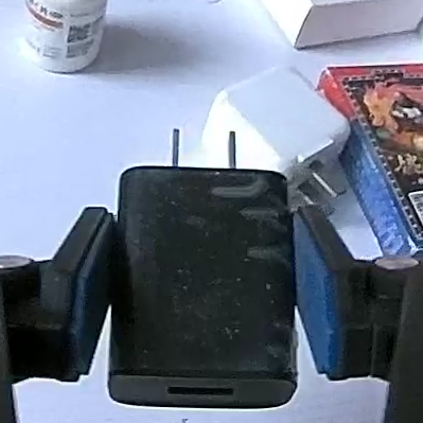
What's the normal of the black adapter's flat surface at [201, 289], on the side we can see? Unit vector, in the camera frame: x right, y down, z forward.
x=0.03, y=-0.48, z=-0.88
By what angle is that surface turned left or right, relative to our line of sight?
1° right
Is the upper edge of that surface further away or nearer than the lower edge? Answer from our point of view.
further away
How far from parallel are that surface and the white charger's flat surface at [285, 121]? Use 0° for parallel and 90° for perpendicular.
13°
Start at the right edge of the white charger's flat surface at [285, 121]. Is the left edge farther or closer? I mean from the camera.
closer
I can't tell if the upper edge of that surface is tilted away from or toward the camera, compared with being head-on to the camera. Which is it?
away
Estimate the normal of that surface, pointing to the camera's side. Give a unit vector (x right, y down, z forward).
x=0.20, y=-0.59, z=-0.78
